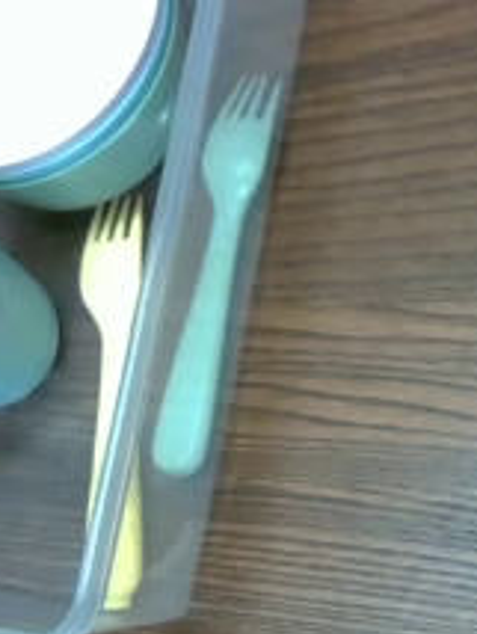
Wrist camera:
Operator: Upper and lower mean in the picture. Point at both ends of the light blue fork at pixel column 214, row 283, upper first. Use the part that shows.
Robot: column 253, row 73 and column 180, row 477
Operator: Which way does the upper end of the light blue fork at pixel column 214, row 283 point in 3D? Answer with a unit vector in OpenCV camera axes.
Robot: (0.19, -0.97, 0.17)
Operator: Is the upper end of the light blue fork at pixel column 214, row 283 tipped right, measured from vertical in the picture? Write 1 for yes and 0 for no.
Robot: 1
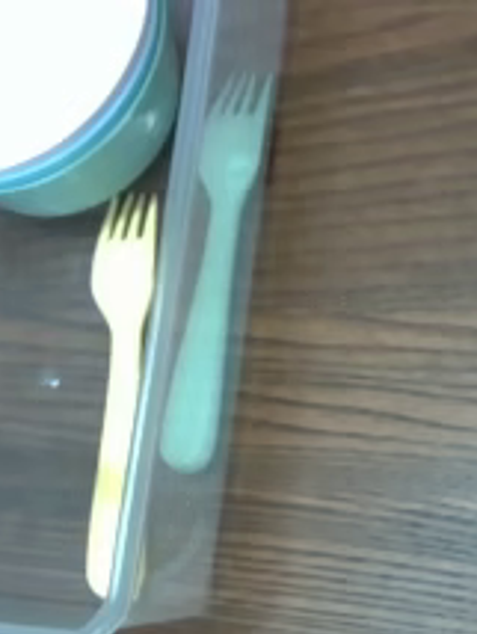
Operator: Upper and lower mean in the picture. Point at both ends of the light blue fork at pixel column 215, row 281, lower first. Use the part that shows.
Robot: column 187, row 473 and column 246, row 73
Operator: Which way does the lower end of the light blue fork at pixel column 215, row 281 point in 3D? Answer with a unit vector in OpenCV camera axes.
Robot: (-0.15, 0.95, -0.29)
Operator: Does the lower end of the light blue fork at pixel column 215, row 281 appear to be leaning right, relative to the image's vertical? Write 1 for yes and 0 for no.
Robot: 0
